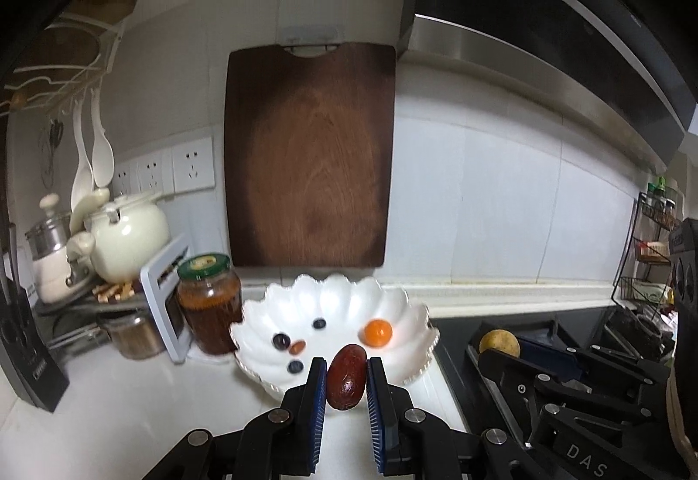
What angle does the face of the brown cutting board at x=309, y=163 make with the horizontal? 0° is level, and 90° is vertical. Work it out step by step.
Normal (right, down, forward): [0.06, 0.29, -0.95]
Up: [0.02, -0.95, -0.31]
Result: 89°
